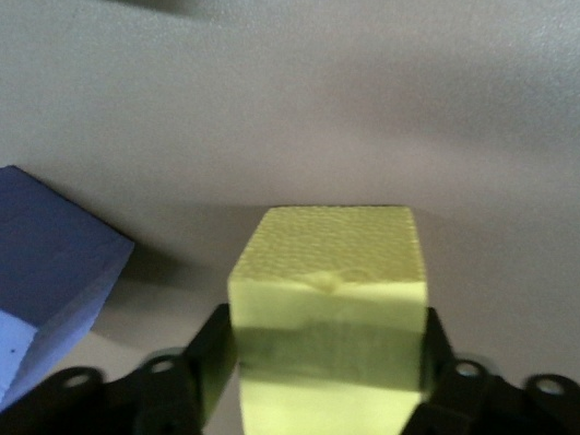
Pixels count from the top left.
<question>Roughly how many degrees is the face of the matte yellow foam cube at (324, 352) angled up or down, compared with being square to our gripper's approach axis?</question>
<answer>12° down.</answer>
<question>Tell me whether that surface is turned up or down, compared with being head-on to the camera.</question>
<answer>Down.</answer>
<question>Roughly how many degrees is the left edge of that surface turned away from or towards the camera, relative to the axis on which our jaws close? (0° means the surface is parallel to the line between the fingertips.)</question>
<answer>3° away from the camera.</answer>
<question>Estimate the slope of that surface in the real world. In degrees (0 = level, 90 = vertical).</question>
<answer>2°.</answer>
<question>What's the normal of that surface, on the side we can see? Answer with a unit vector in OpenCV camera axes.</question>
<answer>(-0.19, 0.38, -0.91)</answer>
